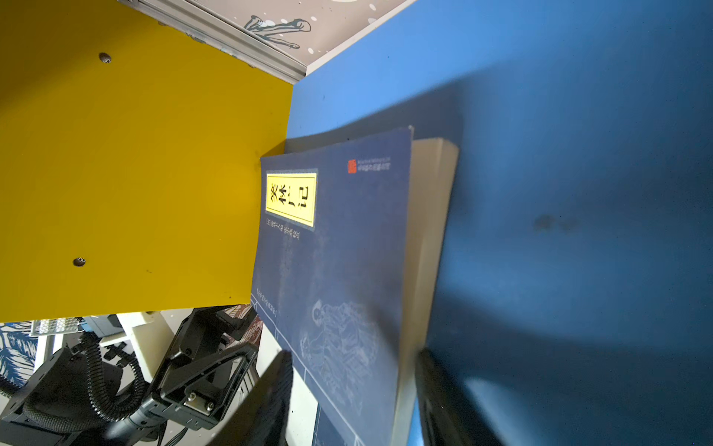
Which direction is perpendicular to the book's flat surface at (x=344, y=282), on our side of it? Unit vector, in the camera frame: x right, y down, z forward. x=-0.80, y=-0.03, z=-0.61
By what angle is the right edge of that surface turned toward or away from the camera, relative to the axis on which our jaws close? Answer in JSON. {"direction": "toward", "degrees": 54}
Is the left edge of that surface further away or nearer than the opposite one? further away
